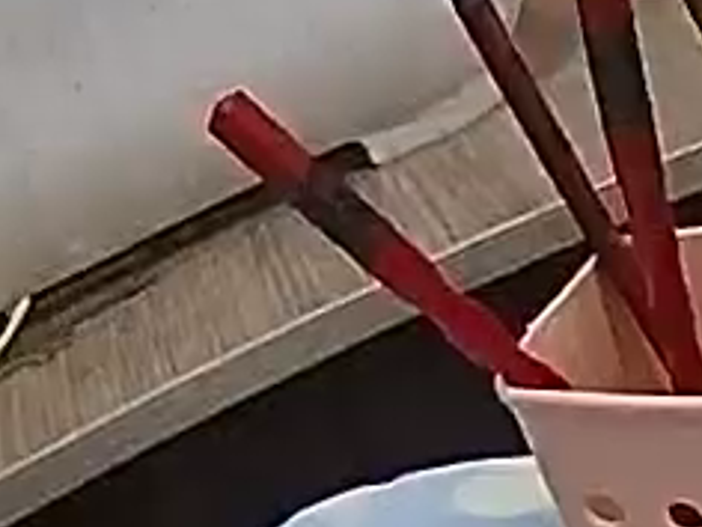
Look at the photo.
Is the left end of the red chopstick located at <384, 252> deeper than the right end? no
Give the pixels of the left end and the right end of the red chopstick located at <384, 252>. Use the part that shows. <216, 101> and <556, 402>
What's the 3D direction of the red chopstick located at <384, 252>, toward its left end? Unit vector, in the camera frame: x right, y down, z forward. [-0.73, -0.59, -0.34]
